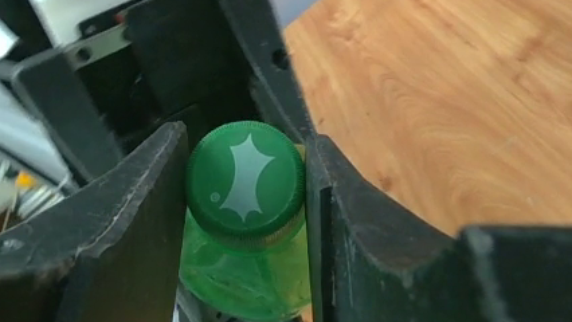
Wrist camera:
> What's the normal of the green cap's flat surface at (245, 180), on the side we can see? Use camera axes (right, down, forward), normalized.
x=-0.07, y=-0.20, z=-0.98
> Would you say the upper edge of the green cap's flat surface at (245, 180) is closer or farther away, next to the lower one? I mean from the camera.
farther away
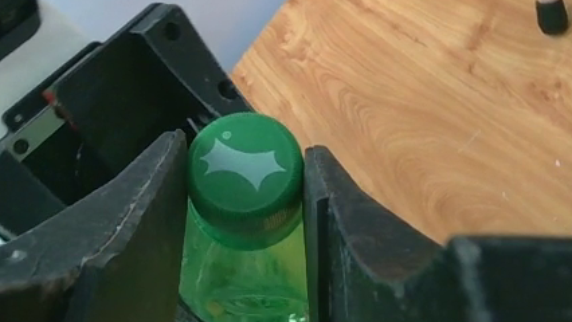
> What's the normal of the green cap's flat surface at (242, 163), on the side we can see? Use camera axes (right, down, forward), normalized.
x=-0.07, y=-0.38, z=-0.92
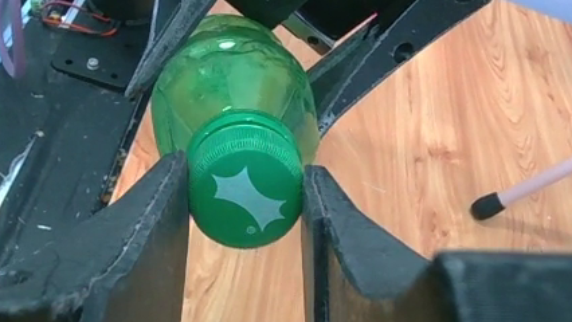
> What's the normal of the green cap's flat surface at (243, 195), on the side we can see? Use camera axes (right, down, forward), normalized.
x=0.06, y=0.34, z=-0.94
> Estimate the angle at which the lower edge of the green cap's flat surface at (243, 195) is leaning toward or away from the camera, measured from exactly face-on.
away by 23°
